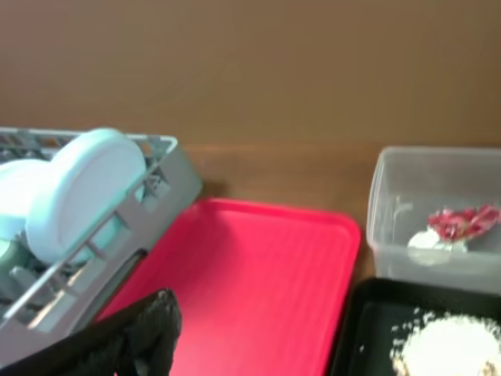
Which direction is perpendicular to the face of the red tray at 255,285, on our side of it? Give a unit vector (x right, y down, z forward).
(-0.25, -0.73, -0.63)
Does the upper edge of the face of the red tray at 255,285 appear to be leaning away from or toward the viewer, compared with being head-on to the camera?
Away from the viewer.
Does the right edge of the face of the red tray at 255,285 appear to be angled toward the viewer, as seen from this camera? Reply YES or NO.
YES
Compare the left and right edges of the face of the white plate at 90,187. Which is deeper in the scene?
The right edge.
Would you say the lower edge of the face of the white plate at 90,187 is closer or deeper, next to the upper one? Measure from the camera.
Deeper.
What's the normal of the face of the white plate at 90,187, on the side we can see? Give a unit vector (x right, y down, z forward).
(0.92, 0.27, -0.29)
